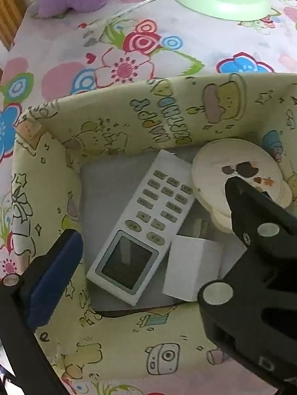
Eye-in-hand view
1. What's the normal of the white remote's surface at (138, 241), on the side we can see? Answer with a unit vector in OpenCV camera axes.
(-0.06, -0.18, -0.98)
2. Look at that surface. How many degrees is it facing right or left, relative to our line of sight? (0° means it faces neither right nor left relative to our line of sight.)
6 degrees left
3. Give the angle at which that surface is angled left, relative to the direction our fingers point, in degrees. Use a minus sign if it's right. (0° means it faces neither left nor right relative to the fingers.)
-1
